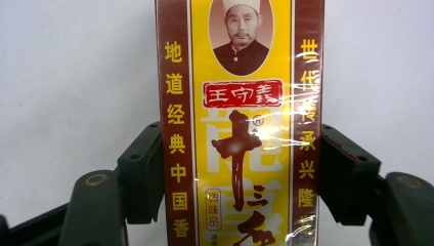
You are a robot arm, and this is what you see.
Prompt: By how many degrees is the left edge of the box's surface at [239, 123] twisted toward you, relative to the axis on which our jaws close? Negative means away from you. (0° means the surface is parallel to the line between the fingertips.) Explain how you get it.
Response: Normal (right, down, forward): x=0.00, y=0.13, z=-0.99
Line between the fingertips: x=1.00, y=0.00, z=0.00
Result: 0

